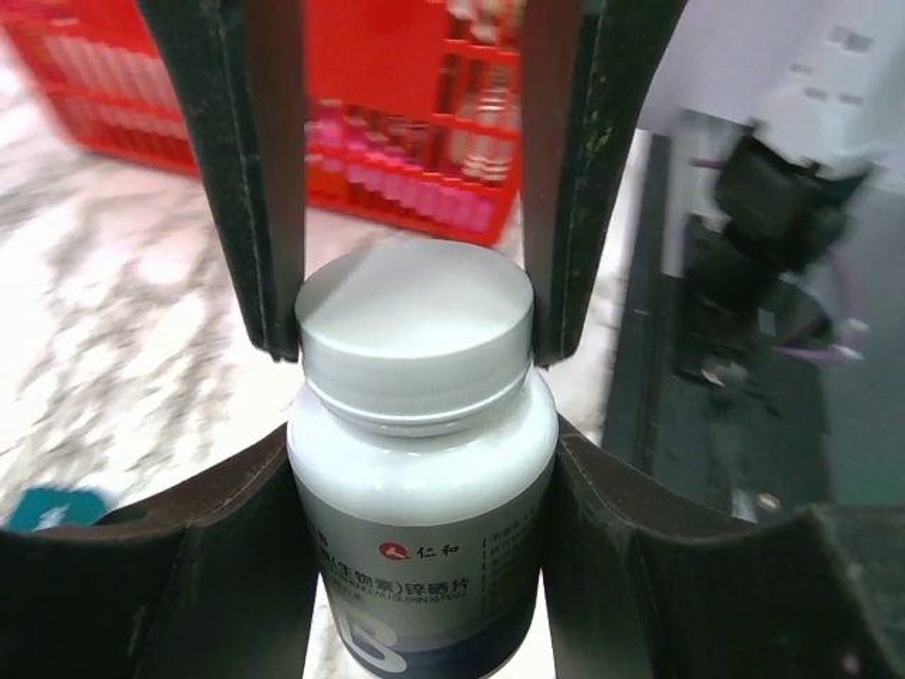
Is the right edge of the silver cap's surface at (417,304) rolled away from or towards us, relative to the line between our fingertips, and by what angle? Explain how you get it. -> Normal (right, down, forward): x=-0.01, y=-0.82, z=-0.58
Line between the fingertips: x=1.00, y=0.00, z=-0.01
Result: 0°
